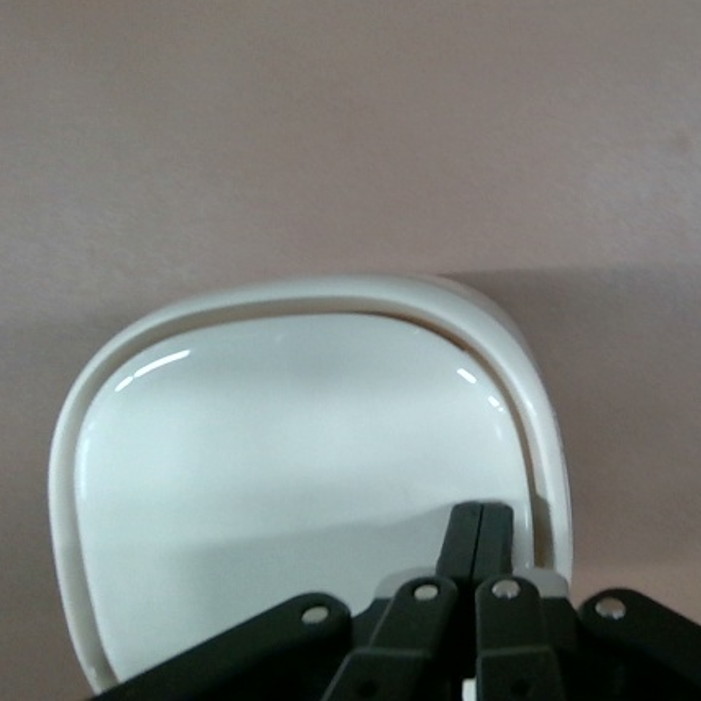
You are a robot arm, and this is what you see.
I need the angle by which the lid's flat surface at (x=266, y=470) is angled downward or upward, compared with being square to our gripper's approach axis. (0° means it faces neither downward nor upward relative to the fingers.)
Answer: downward by 3 deg
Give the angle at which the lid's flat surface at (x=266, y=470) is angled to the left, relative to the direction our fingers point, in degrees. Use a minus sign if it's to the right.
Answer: 0
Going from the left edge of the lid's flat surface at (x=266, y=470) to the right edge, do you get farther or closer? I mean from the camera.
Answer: closer
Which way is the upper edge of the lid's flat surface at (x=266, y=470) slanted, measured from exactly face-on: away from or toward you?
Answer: toward me
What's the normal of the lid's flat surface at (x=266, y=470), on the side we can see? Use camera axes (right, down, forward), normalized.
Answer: (-0.26, 0.25, -0.93)
